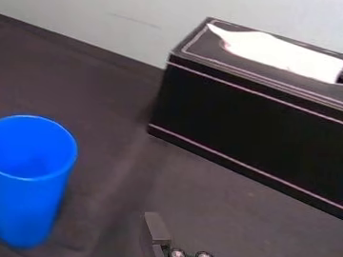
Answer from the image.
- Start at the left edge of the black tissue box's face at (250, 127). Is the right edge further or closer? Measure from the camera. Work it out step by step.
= Normal (right, down, forward): [-0.35, 0.49, -0.80]
Result: closer
